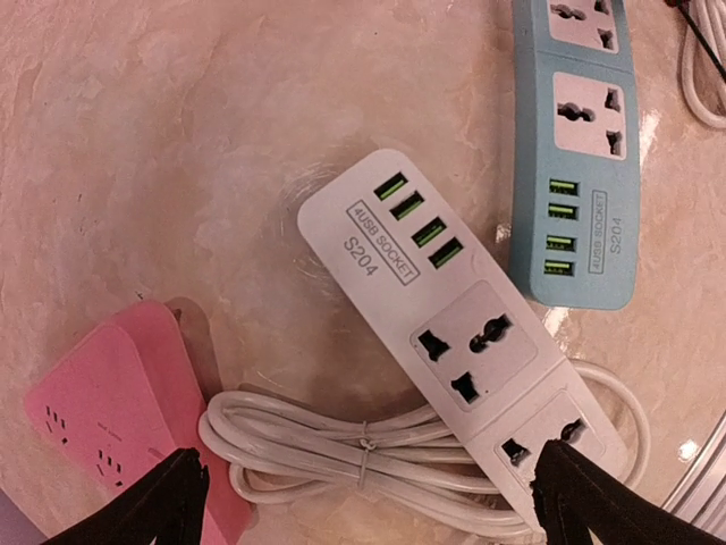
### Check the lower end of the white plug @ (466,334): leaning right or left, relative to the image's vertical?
right

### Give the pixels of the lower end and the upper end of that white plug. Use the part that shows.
(588,498) and (338,174)

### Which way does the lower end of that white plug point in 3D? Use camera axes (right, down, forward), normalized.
x=0.60, y=0.78, z=-0.17

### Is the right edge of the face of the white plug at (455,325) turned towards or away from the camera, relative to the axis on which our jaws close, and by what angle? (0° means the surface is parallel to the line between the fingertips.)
3 degrees towards

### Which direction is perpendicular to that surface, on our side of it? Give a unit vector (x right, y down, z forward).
x=-0.07, y=-0.16, z=-0.99

